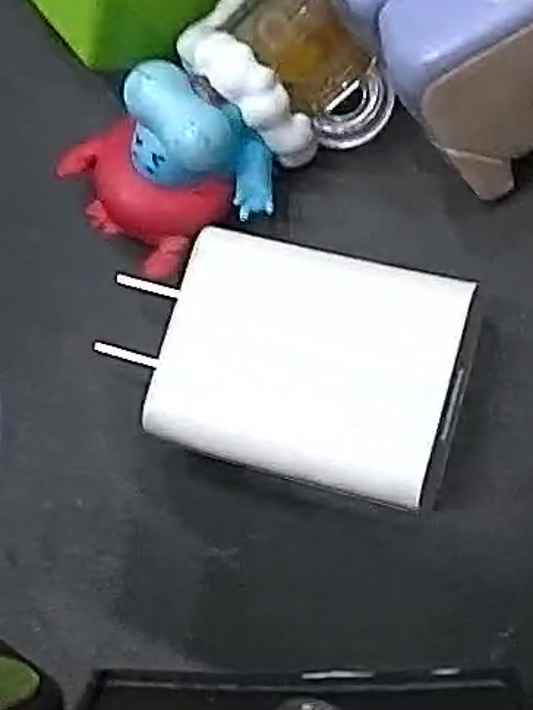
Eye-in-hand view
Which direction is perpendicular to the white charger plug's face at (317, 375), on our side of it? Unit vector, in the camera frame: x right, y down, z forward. [-0.25, -0.20, -0.95]
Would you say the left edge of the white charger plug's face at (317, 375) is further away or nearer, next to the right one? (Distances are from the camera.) Further away
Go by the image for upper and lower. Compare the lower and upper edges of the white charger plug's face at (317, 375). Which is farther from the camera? Upper
